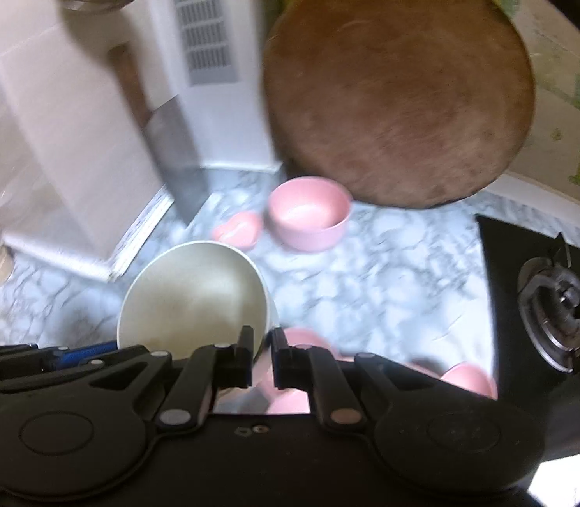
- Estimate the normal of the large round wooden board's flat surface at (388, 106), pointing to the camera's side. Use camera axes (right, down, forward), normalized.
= (-0.15, 0.80, -0.59)
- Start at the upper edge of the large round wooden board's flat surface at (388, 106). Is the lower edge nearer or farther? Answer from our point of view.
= Farther.
